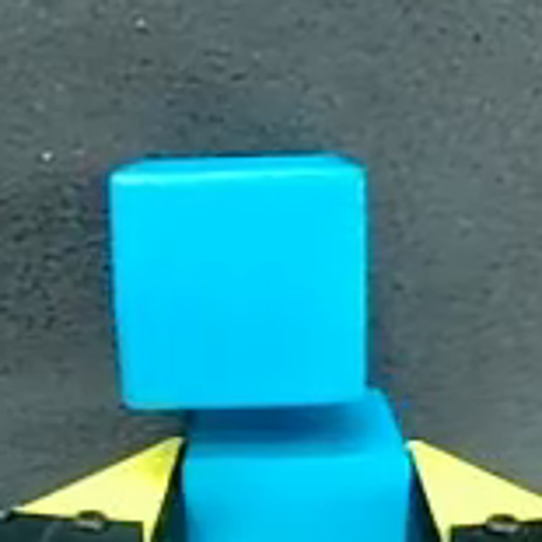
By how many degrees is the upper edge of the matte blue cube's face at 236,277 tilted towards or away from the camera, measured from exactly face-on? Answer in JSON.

{"direction": "towards", "degrees": 11}

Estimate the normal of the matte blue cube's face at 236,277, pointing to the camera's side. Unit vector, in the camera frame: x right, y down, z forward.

(0.03, 0.18, -0.98)

